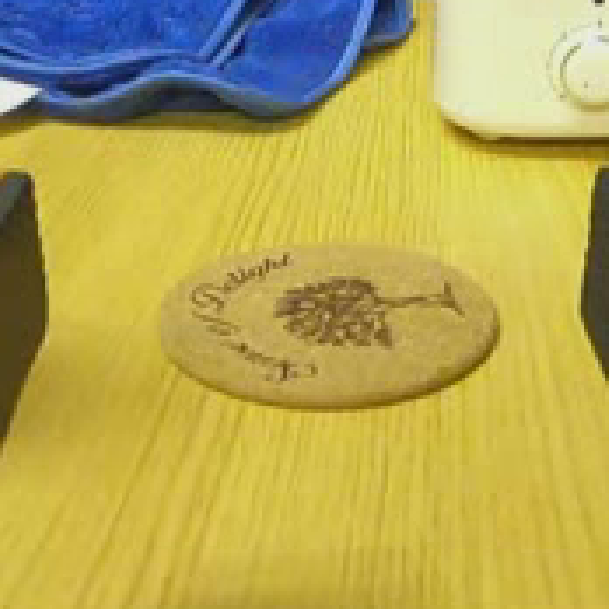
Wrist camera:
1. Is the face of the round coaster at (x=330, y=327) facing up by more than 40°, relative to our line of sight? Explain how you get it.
Normal (right, down, forward): x=-0.02, y=-0.82, z=-0.57
Result: yes
